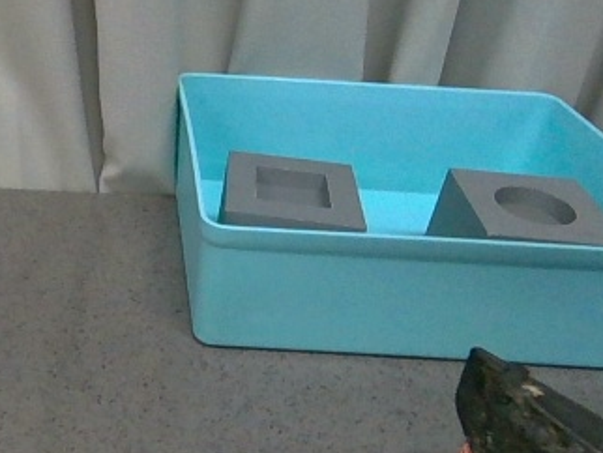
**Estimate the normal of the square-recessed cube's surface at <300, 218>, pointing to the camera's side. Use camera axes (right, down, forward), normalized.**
x=0.20, y=-0.84, z=-0.50

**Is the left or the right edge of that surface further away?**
right

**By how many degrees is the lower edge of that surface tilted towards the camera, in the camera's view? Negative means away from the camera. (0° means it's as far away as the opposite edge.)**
60

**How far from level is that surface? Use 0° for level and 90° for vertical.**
1 degree

